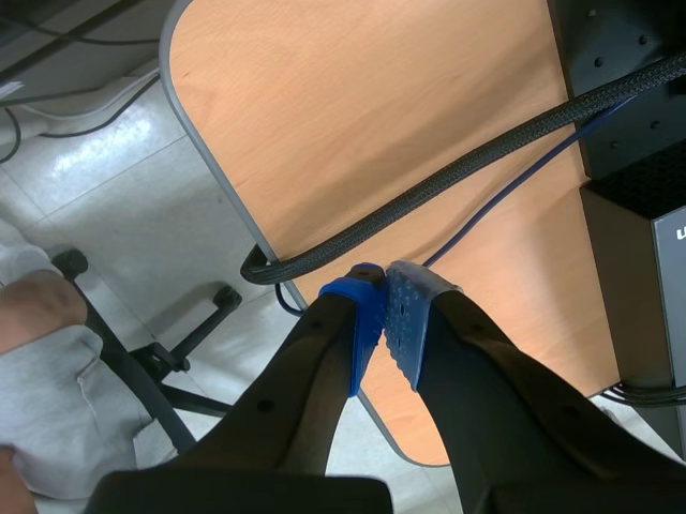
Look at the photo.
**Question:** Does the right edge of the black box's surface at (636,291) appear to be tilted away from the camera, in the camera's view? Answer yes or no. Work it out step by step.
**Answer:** Normal (right, down, forward): [-0.90, 0.43, 0.10]
Result: no

